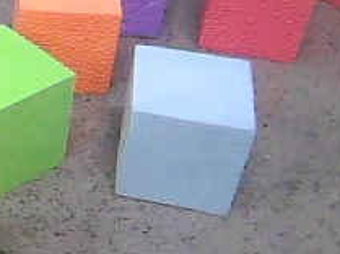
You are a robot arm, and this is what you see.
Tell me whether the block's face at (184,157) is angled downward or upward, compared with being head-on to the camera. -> Down.
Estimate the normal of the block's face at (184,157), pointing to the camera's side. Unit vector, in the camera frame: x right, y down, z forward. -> (-0.03, 0.62, -0.78)
